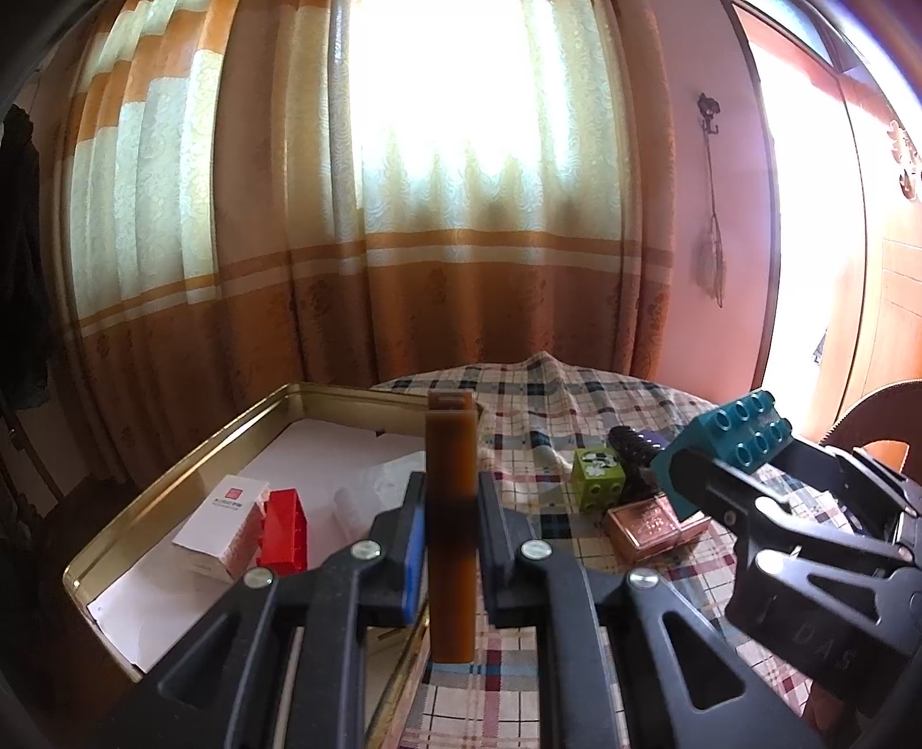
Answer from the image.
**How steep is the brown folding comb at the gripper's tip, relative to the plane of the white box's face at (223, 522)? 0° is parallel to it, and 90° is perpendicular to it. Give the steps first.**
Ends: upper (450, 390); lower (451, 663)
Axis, lower to upper (right, down, forward): (-0.01, -0.99, 0.13)
Other normal: (0.07, -0.93, -0.36)
Result: 61°.

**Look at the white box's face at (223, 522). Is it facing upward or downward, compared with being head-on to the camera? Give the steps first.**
Normal (right, down, forward): (0.07, -0.93, -0.36)
Result: Upward.

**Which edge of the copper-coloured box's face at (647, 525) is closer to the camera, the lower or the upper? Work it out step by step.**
Normal (right, down, forward): (-0.03, -0.94, -0.35)
Result: The lower edge.

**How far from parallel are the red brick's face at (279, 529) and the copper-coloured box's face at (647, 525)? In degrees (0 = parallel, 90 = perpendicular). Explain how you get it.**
Normal (right, down, forward): (-0.02, -0.92, -0.39)
Other normal: (-0.03, -0.94, -0.35)
Result: 2°.

